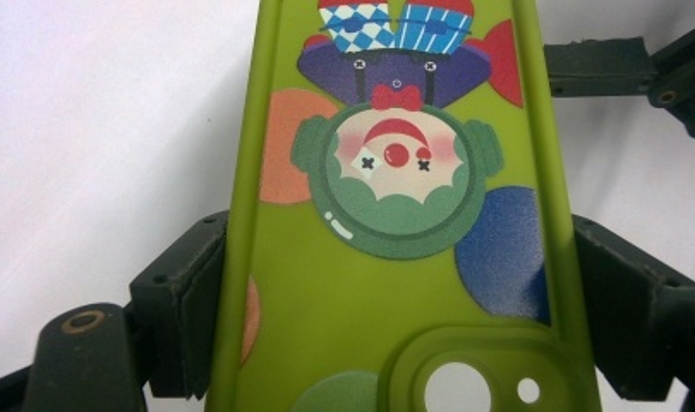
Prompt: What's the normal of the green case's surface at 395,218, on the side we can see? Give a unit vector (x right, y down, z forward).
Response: [-0.04, -0.26, -0.97]

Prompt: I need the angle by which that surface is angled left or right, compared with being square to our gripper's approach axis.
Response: 1° left.

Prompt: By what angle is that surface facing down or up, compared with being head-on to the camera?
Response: 13° up.

